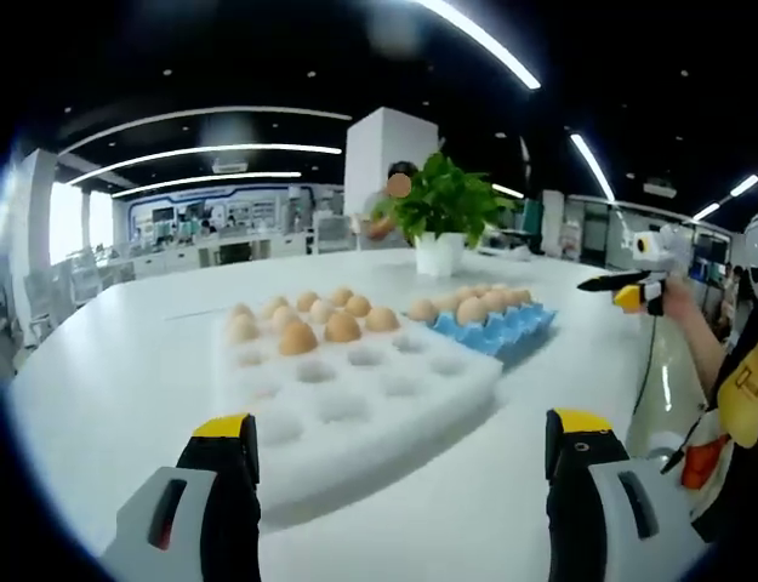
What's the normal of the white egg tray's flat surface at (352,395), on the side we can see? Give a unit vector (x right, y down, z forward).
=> x=0.04, y=-0.95, z=-0.31
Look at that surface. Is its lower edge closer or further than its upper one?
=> Closer
